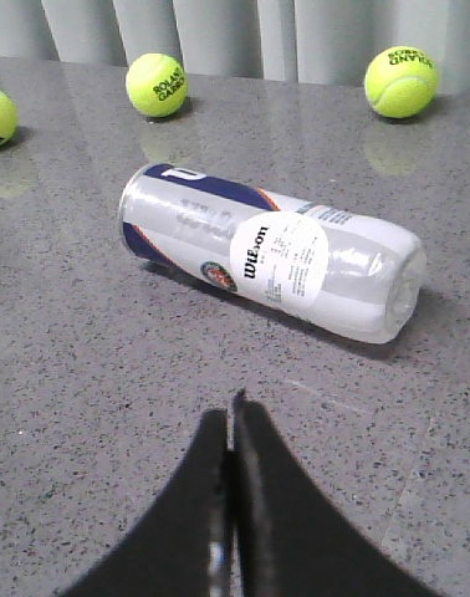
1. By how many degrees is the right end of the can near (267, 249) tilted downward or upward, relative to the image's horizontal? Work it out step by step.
Ends: right (416, 303); left (122, 196)
Result: Down by 20 degrees.
